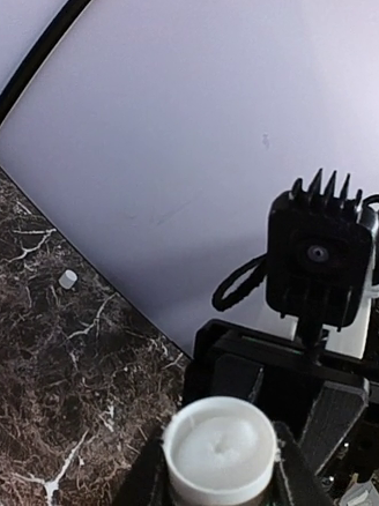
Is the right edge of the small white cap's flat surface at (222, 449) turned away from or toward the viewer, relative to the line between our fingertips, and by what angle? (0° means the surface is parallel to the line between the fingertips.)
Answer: 2° toward the viewer
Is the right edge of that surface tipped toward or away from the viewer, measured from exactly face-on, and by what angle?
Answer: 2° toward the viewer
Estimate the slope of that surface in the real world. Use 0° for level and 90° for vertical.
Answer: 52°
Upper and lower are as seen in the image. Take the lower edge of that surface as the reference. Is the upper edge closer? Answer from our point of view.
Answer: nope
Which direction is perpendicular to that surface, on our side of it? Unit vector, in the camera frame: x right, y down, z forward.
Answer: x=-0.10, y=-0.63, z=-0.77
